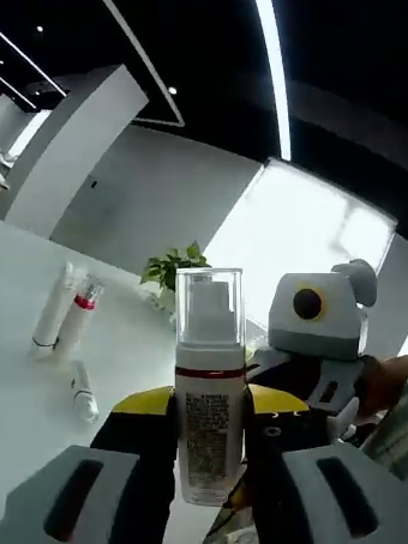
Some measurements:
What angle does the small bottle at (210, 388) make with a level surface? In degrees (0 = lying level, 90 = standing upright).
55°
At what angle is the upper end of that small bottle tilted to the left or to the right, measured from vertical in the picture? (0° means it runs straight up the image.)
2° to the left
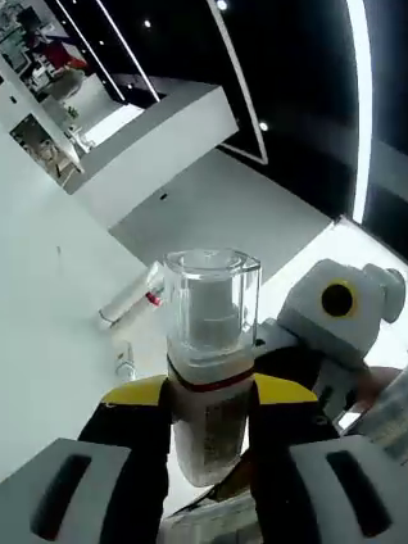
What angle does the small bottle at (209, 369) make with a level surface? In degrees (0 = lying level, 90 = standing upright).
41°
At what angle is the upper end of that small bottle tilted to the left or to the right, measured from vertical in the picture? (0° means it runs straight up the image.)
2° to the right
